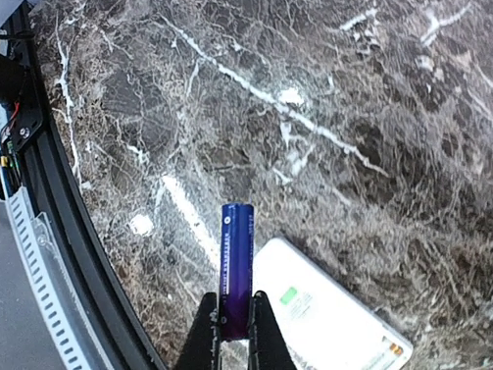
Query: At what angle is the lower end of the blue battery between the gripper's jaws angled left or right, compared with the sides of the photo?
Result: 3° left
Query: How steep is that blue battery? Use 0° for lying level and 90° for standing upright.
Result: 2°
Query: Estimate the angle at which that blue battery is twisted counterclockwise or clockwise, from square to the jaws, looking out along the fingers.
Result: 5° clockwise
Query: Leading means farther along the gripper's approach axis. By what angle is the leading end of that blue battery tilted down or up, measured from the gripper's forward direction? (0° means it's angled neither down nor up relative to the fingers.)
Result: 46° up
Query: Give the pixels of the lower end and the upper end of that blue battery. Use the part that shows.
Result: (232,340) and (240,204)
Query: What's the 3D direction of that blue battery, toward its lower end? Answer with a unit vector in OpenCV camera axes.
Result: (-0.04, 0.98, -0.17)
